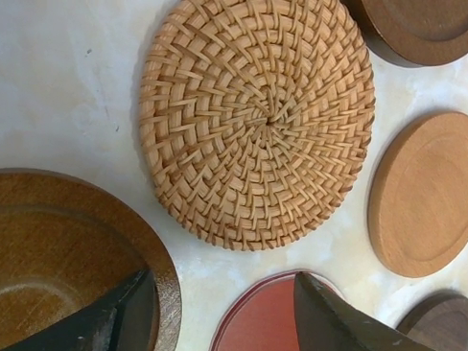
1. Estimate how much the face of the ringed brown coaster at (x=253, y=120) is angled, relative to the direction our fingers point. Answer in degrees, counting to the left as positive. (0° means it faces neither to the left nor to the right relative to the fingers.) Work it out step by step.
Normal (right, down, forward): (0.48, 0.16, -0.86)
Fingers: (-0.02, -0.67, 0.74)
Result: -31
